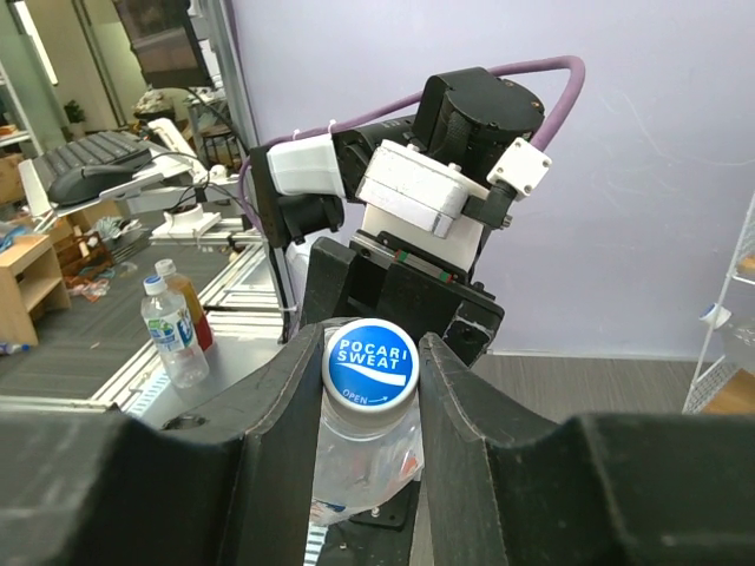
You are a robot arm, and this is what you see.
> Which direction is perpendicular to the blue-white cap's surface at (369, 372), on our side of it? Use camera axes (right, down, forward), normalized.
x=0.05, y=-0.38, z=-0.92
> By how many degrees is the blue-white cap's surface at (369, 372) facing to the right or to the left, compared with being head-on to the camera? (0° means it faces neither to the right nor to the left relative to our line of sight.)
2 deg right.
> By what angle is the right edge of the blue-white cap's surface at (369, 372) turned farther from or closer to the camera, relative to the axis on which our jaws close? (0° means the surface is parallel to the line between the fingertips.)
3 deg farther.
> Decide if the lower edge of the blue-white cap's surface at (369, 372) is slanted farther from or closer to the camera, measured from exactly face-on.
Closer.
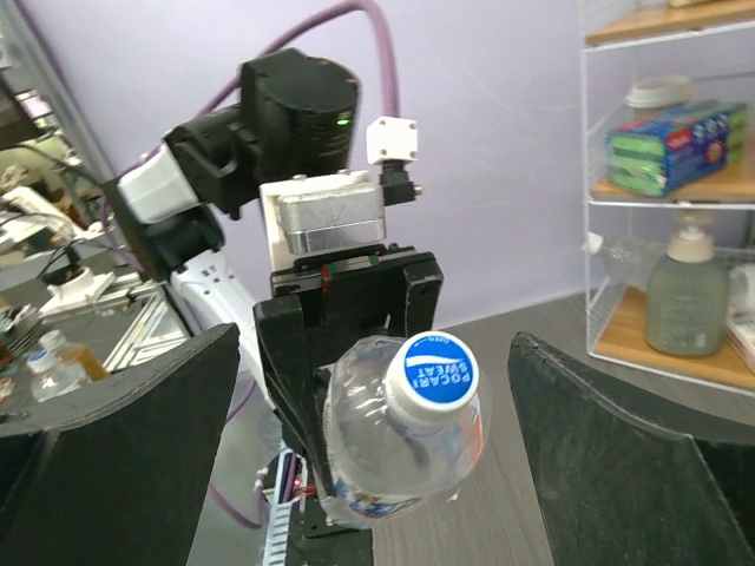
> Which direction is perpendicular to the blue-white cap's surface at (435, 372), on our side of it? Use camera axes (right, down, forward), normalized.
x=0.09, y=-0.48, z=-0.87
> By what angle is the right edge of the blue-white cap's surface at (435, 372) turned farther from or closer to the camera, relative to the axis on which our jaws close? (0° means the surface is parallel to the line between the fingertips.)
5 deg farther.
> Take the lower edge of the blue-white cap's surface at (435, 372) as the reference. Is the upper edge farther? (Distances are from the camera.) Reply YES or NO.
YES
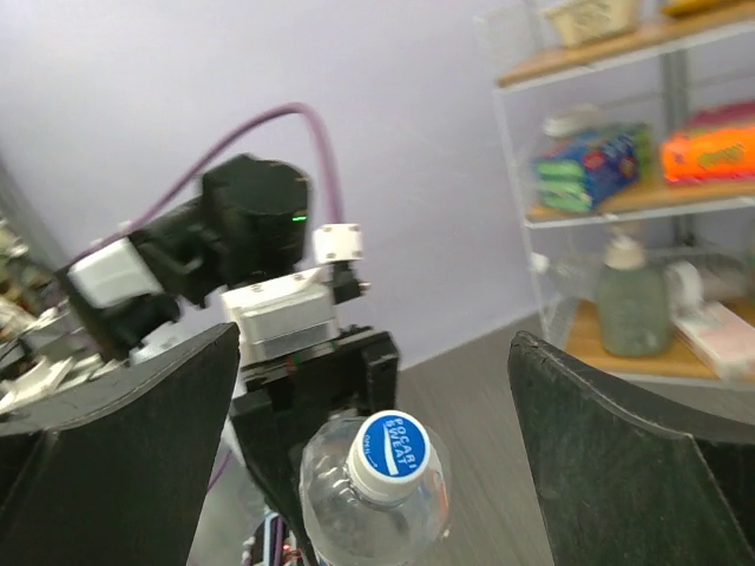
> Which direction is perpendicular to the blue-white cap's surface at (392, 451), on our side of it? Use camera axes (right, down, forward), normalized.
x=0.08, y=-0.61, z=-0.79
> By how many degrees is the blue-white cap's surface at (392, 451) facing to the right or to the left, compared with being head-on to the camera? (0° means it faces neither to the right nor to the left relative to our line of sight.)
6 deg right.
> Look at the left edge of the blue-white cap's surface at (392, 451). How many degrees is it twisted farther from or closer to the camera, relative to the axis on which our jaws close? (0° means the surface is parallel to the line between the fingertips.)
4 deg closer.
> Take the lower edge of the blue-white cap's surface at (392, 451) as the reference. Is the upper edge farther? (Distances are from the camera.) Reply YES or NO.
YES
